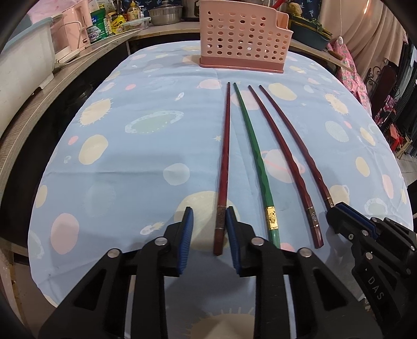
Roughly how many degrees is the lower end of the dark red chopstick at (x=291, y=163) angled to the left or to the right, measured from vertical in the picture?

24° right.

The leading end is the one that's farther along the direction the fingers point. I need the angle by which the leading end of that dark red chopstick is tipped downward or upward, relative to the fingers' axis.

43° up.

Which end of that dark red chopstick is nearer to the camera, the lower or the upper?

Lower.

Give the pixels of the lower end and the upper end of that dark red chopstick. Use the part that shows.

(x=319, y=247) and (x=248, y=86)

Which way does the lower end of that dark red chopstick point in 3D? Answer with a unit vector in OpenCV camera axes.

x=0.14, y=0.85, z=-0.51

